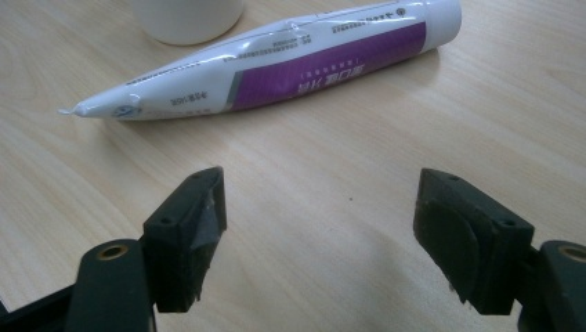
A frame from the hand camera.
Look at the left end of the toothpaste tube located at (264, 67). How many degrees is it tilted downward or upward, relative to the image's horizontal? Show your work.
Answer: Ends: left (66, 122); right (460, 14)
Result: 15 degrees down
